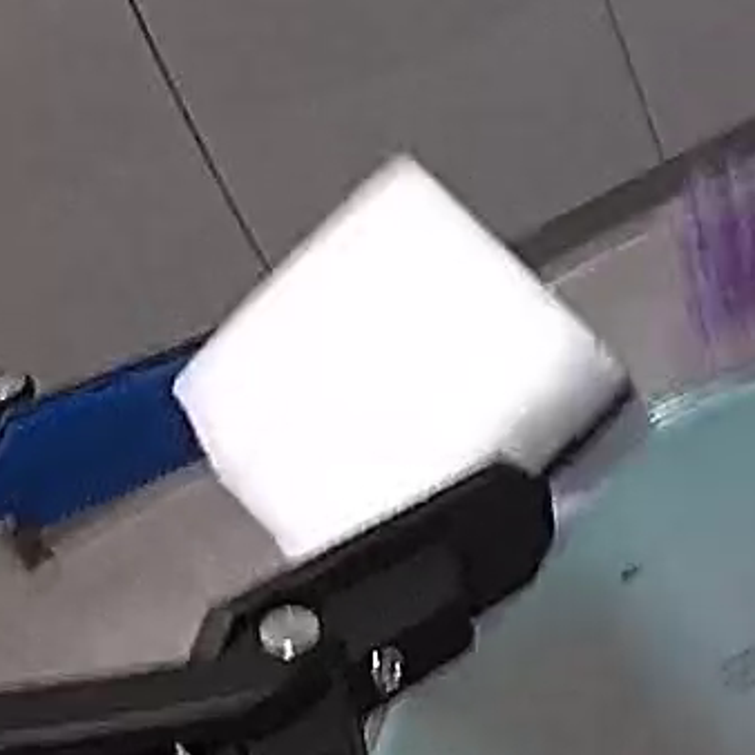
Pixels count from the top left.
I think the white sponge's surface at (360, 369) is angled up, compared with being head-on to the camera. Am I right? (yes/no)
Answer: Yes
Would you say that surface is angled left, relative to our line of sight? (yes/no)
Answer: Yes
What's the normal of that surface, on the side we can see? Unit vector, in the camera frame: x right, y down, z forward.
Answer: [-0.57, -0.47, -0.68]
